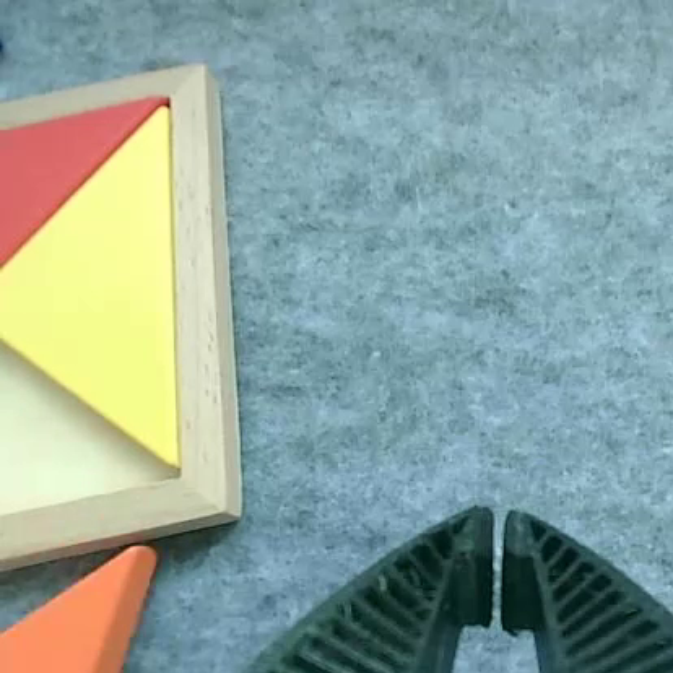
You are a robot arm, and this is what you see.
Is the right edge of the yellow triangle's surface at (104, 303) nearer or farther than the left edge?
Nearer.
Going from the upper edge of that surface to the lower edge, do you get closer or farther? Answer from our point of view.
Closer.
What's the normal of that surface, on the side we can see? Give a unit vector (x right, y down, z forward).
(-0.28, -0.41, -0.87)
